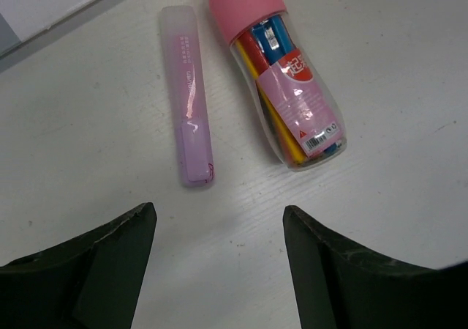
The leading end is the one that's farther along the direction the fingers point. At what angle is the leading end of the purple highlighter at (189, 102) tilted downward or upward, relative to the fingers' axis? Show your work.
Ends: upper (176, 5); lower (200, 185)
Axis, lower to upper (right, down, forward): (-0.13, -0.99, 0.02)
Fingers: (-0.01, -0.74, 0.67)
Result: 41° up
